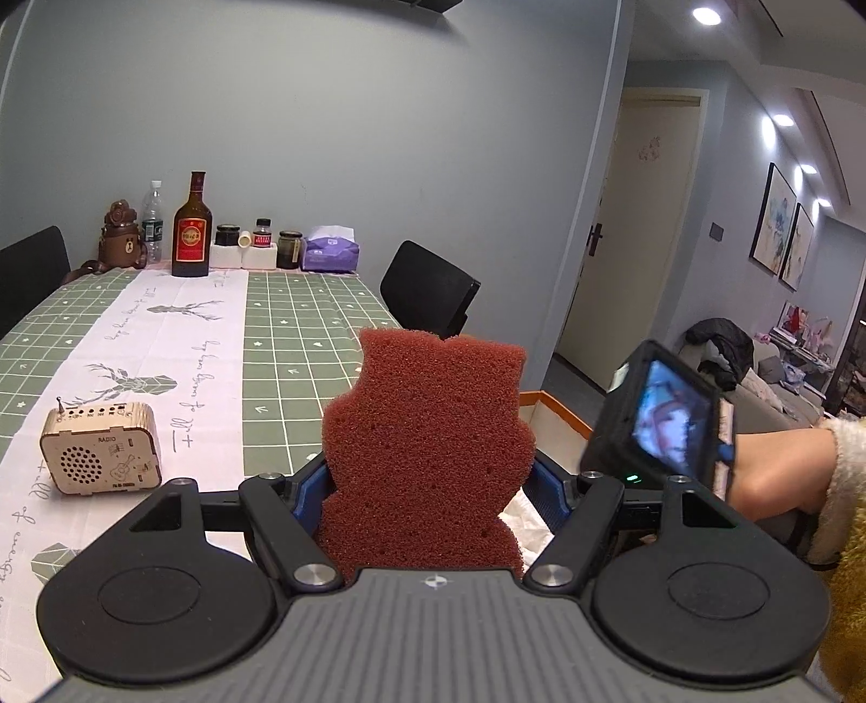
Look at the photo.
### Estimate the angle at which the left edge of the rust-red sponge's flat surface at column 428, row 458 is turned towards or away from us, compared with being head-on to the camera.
Towards us by 4 degrees

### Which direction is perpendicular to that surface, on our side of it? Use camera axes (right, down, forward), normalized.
x=0.07, y=-0.07, z=-0.99

